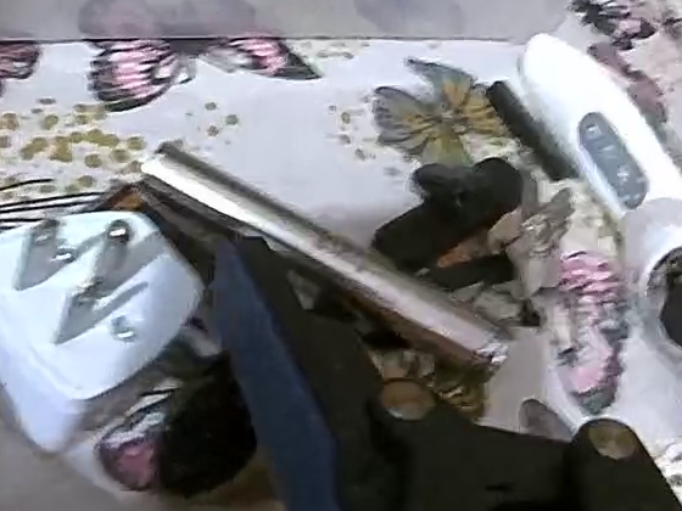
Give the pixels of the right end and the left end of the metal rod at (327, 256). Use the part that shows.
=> (502, 358) and (149, 152)
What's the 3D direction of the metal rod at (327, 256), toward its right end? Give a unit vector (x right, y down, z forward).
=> x=0.85, y=0.50, z=0.14
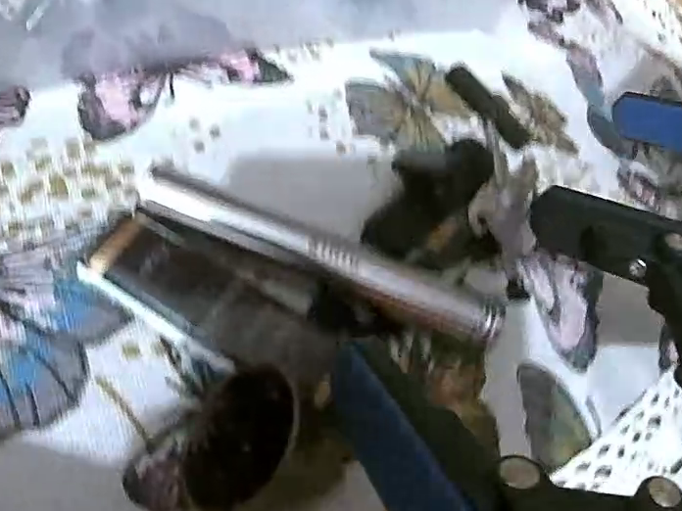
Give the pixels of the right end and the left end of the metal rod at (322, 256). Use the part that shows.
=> (500, 331) and (142, 181)
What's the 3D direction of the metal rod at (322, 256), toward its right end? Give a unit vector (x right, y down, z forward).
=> x=0.91, y=0.38, z=0.16
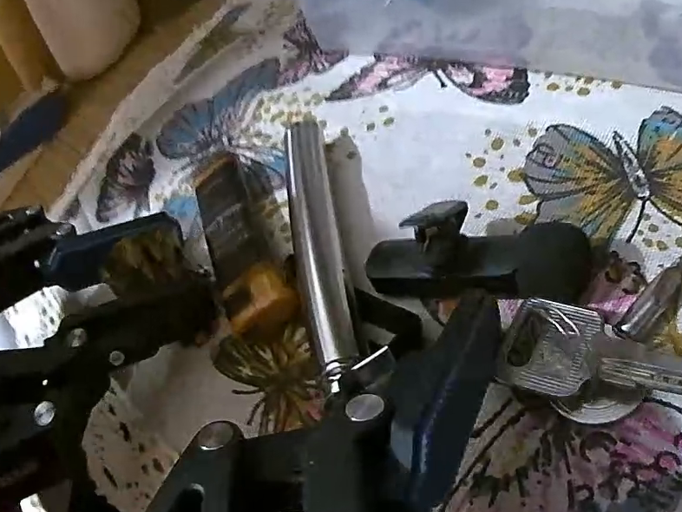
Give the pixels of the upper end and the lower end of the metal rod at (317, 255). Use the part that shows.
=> (300, 119) and (348, 389)
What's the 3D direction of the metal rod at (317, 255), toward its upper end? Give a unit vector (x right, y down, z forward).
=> x=-0.16, y=-0.75, z=0.64
